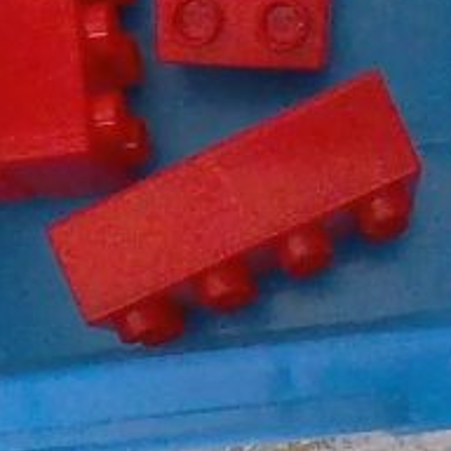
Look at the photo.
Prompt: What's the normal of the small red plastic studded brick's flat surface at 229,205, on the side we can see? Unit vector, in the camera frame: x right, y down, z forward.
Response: x=-0.13, y=-0.15, z=-0.98

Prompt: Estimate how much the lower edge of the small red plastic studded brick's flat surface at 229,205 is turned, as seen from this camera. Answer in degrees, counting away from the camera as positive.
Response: -10

